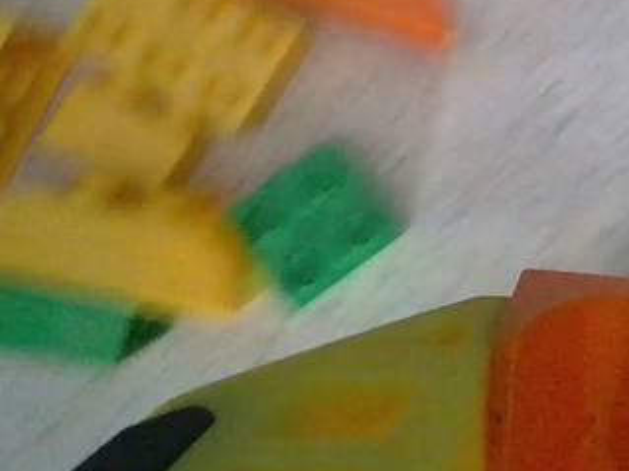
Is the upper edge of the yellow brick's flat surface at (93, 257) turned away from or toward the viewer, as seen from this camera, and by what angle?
Toward by 10 degrees.

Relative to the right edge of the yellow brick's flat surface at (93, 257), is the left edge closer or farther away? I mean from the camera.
Farther away.

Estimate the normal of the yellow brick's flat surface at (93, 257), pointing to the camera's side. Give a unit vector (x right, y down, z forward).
x=-0.21, y=0.16, z=-0.97

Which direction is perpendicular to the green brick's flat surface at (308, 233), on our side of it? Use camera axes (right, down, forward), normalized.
x=-0.21, y=0.11, z=-0.97

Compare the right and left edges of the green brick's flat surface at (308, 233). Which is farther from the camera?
Left.

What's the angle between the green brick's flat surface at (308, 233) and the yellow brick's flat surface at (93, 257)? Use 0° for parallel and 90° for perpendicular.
2 degrees.

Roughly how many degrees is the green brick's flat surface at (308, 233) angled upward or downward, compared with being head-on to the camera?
Down by 6 degrees.

